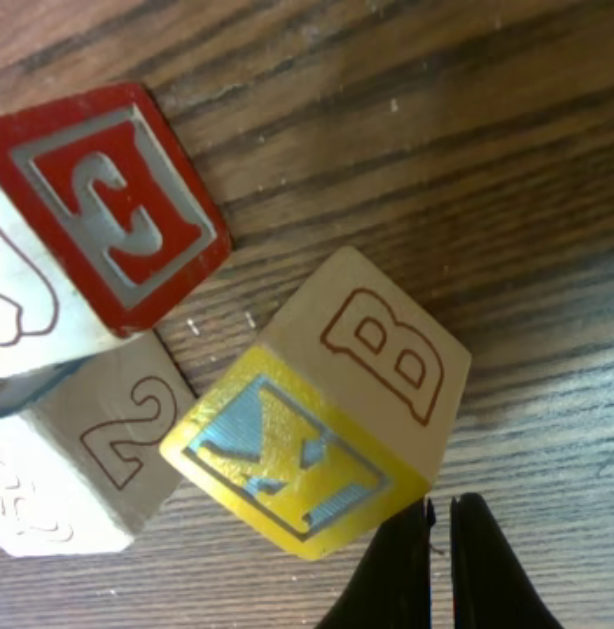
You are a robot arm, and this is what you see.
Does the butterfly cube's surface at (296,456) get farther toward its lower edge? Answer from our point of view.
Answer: yes
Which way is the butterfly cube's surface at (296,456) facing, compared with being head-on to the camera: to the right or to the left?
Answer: to the left
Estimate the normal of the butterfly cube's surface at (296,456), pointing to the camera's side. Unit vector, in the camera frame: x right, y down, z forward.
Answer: [-0.34, 0.43, -0.84]
